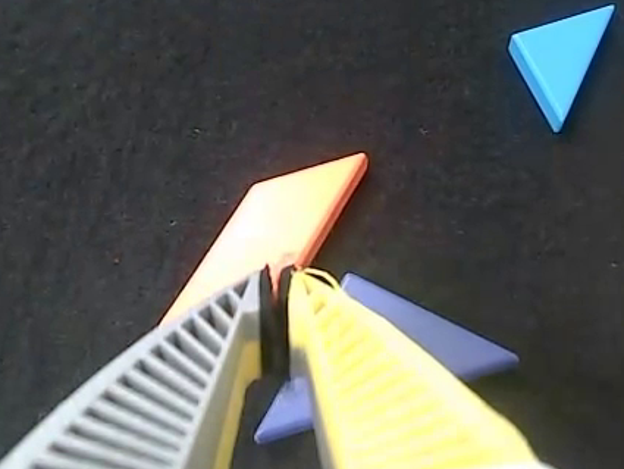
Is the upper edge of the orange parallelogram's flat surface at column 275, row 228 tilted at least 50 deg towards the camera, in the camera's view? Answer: no
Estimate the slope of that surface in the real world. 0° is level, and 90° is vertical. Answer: 4 deg
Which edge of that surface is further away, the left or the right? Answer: left
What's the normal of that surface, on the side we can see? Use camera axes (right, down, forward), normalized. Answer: x=-0.19, y=-0.41, z=-0.89
